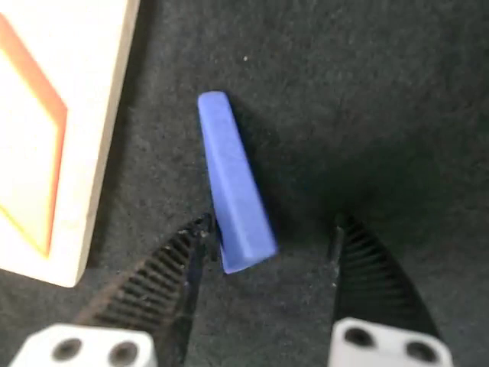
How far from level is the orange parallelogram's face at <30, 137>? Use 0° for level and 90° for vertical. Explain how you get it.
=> Normal (right, down, forward): (-0.04, 0.42, -0.91)
Up: (-0.03, 0.46, -0.89)
Result: 3 degrees
